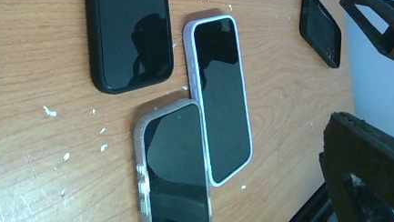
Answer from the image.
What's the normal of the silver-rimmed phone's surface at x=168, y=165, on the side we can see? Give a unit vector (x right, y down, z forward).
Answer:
(0.80, 0.11, -0.59)
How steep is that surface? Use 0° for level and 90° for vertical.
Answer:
1°
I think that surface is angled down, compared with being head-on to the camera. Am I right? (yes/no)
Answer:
Yes
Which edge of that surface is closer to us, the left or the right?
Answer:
Left
